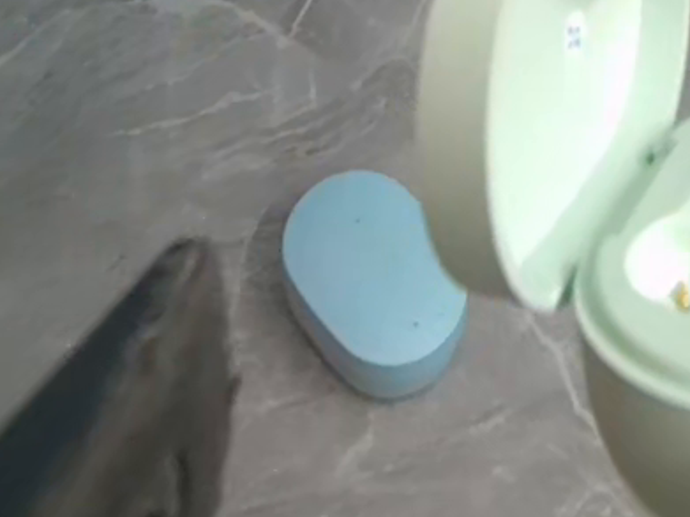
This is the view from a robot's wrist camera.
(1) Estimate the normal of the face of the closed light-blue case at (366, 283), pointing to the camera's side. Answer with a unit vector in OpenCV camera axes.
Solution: x=-0.03, y=-0.48, z=-0.88
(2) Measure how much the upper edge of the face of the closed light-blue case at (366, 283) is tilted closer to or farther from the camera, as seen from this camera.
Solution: Farther from the camera by 28 degrees.
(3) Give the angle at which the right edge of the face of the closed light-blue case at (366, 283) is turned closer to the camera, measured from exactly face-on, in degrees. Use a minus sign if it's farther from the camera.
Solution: 1
